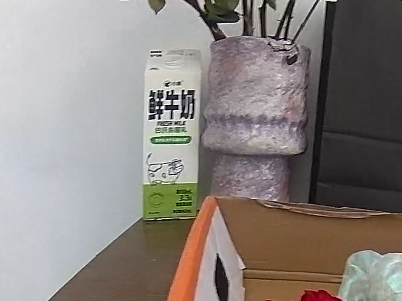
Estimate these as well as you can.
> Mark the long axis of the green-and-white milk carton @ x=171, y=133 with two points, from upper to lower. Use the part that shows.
x=175, y=49 and x=171, y=218
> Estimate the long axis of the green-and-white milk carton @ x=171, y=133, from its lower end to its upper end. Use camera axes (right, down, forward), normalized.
(0.01, -1.00, -0.06)
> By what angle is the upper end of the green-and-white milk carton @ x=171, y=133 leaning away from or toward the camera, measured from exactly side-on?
1° toward
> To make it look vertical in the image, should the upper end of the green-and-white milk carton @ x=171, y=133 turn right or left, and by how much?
Turn it 1° left
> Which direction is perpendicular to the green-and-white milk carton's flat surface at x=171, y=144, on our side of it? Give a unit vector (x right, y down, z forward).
(0.07, 0.06, -1.00)
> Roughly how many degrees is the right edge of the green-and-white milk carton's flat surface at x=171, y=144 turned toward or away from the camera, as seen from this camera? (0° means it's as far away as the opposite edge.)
1° away
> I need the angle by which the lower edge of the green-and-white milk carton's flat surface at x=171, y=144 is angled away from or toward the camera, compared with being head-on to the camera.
3° away
